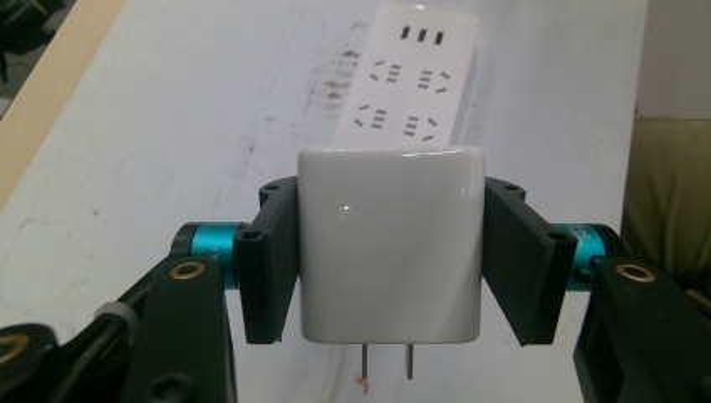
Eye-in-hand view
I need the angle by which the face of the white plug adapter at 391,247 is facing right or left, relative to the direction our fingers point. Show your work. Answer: Normal (right, down, forward): [-0.05, 0.11, -0.99]
Fingers: [0.00, -0.30, 0.95]
Result: 3 degrees left
